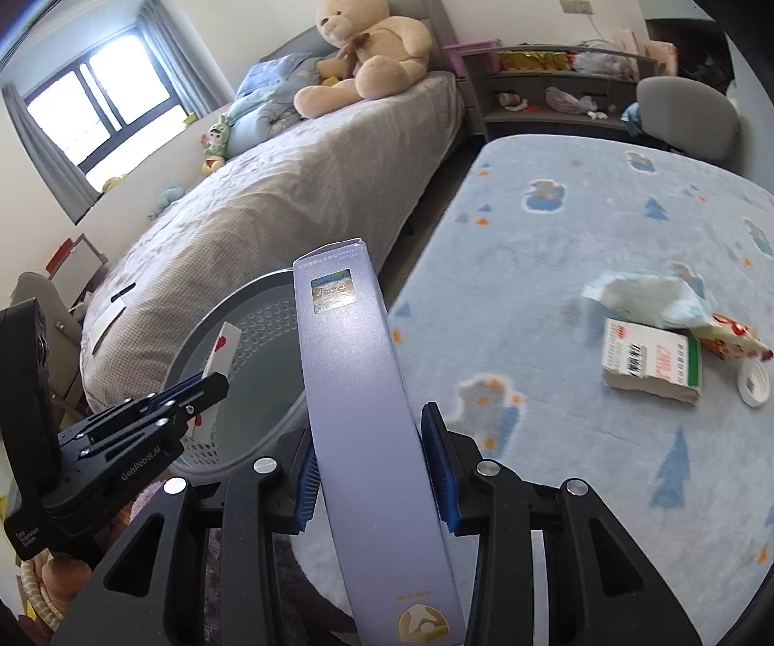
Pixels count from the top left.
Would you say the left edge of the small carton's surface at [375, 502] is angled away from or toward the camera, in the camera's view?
Away
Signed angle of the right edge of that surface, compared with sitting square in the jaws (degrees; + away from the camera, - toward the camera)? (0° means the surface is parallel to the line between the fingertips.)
-8
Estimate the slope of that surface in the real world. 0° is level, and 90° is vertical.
14 degrees
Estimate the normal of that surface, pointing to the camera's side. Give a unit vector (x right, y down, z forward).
[-0.11, -0.57, -0.81]
